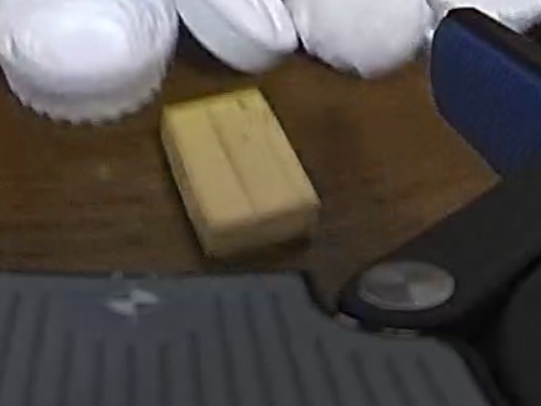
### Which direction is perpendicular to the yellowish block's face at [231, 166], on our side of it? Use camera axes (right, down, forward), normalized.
[0.08, -0.58, -0.81]

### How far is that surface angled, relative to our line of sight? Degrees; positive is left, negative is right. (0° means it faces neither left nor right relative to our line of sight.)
-4

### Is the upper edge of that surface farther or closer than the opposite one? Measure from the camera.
Farther.

